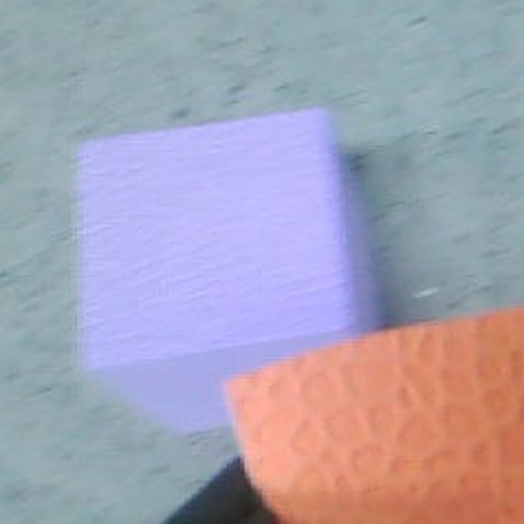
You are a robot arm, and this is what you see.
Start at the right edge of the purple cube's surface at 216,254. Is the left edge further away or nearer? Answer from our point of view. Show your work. Normal (right, down, forward): x=-0.27, y=-0.40, z=-0.87
Result: Further away
